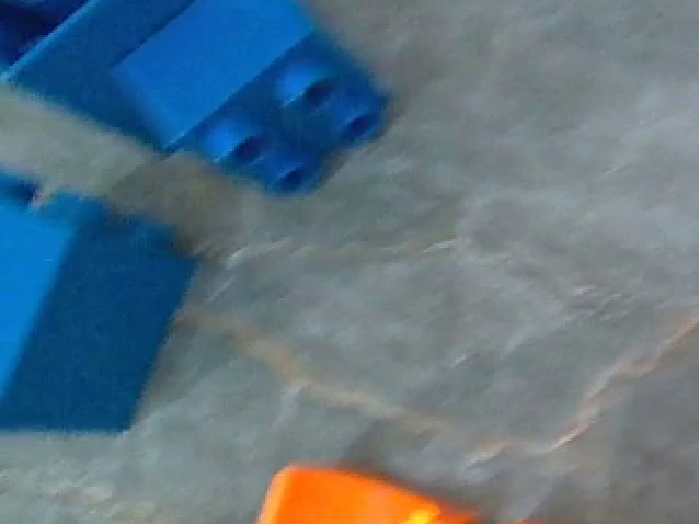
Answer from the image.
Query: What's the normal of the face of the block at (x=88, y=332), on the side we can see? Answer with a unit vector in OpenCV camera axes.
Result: x=0.79, y=0.29, z=-0.55
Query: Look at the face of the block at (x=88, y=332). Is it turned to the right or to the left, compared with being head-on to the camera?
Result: right
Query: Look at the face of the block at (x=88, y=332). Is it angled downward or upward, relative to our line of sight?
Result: down
